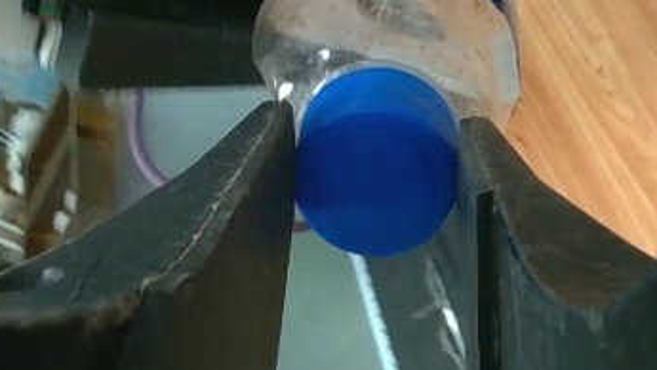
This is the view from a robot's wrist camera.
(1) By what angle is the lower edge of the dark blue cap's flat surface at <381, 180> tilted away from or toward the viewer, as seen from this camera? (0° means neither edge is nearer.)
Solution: 26° away from the viewer
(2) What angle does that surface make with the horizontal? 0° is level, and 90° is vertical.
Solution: 62°
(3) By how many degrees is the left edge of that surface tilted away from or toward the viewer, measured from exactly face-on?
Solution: 0°
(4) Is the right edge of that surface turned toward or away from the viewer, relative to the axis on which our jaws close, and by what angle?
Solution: 2° away from the viewer
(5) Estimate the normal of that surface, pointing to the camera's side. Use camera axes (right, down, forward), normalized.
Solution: [-0.06, 0.45, -0.89]
